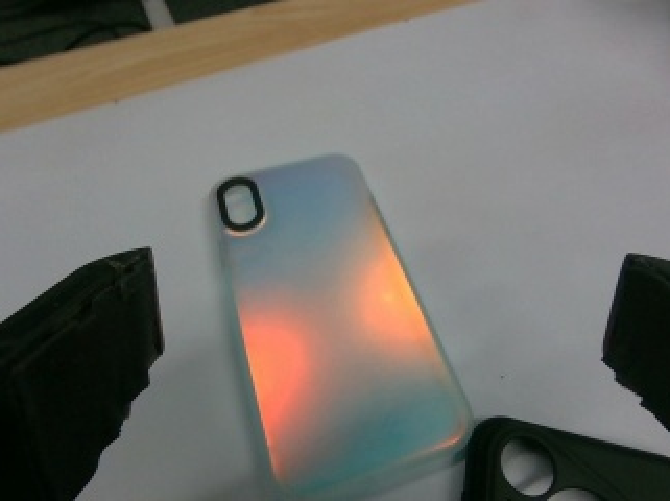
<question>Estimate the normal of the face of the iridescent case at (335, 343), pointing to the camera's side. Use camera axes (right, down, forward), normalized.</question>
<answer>[0.02, -0.56, -0.83]</answer>
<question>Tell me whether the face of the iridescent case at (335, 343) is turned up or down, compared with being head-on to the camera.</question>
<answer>Up</answer>
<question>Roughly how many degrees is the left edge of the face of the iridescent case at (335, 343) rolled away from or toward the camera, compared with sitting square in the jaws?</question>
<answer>2 degrees toward</answer>
